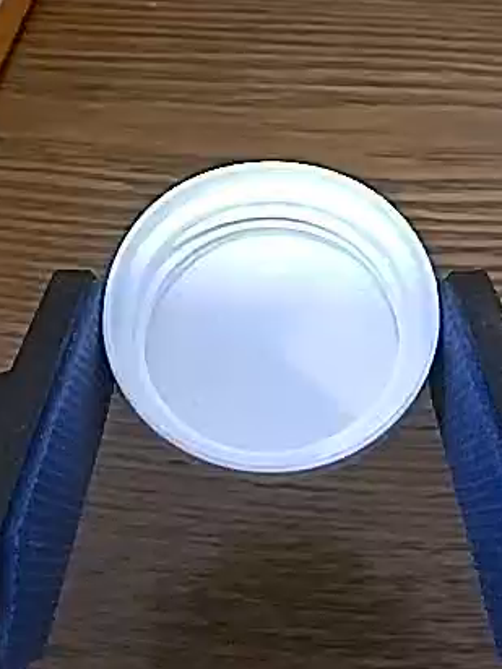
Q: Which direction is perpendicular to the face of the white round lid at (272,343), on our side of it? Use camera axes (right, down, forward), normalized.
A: [-0.05, -0.40, -0.91]
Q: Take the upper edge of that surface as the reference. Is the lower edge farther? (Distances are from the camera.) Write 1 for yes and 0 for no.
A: 0
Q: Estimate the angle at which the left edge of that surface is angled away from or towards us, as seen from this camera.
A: away by 2°
